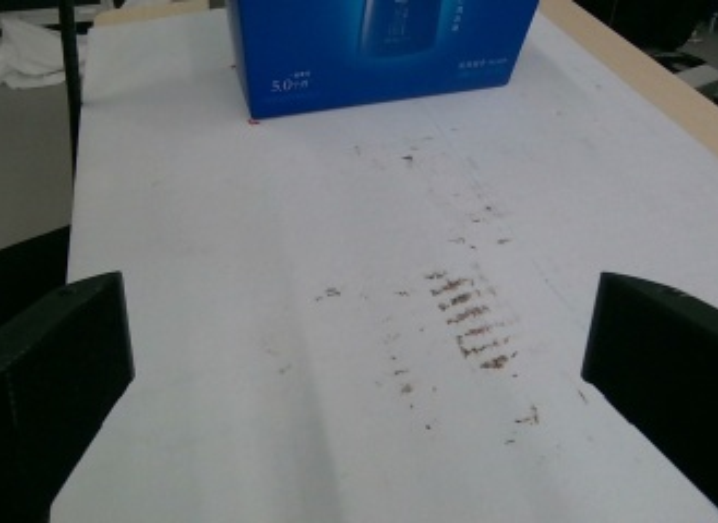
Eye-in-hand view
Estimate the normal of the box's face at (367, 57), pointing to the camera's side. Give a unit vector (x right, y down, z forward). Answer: [0.29, 0.76, -0.58]
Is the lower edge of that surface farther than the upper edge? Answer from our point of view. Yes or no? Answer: yes
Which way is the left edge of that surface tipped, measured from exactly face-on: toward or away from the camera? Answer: toward the camera
